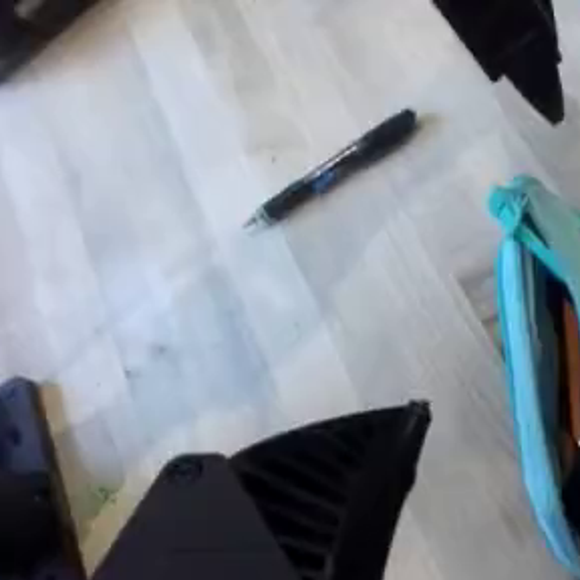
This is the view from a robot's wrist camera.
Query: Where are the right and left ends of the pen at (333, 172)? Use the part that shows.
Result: (416, 117) and (246, 228)
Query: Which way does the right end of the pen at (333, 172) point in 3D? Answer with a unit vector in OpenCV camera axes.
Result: [0.80, -0.58, -0.18]
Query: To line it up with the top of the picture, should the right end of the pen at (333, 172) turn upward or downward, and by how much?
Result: turn it down by 33°
